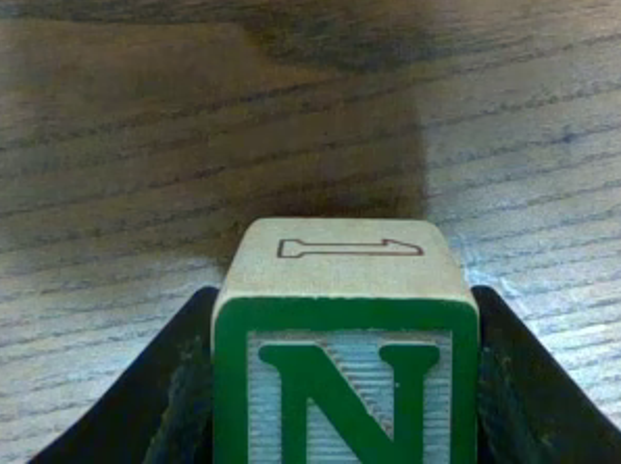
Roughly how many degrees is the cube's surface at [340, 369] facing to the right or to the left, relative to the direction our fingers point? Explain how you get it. Normal (right, down, forward): (-0.01, 0.22, -0.97)
Fingers: (0.03, -0.61, 0.79)
Result: 1° to the right
